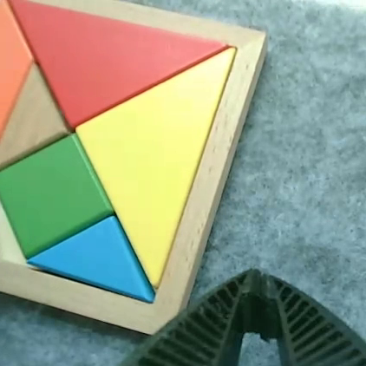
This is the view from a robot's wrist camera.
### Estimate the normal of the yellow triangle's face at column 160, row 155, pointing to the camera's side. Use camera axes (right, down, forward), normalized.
x=-0.23, y=-0.27, z=-0.93

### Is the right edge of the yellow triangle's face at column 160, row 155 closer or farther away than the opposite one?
closer

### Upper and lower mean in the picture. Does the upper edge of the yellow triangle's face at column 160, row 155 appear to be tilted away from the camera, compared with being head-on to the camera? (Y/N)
Y

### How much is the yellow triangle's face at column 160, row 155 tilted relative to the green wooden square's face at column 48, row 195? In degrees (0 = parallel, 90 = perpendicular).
1°

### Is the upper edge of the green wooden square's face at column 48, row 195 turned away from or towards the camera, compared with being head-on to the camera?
away

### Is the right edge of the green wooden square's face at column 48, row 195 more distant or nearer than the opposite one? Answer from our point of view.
nearer

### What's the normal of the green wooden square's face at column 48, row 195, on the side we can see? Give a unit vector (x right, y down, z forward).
x=-0.25, y=-0.27, z=-0.93

